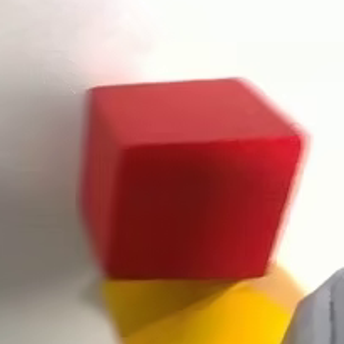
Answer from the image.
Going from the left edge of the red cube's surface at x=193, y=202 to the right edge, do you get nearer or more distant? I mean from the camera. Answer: more distant
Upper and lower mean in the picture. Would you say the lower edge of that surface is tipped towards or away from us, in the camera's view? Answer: away
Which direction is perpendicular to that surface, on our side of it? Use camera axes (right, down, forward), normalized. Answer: x=0.27, y=0.46, z=-0.85
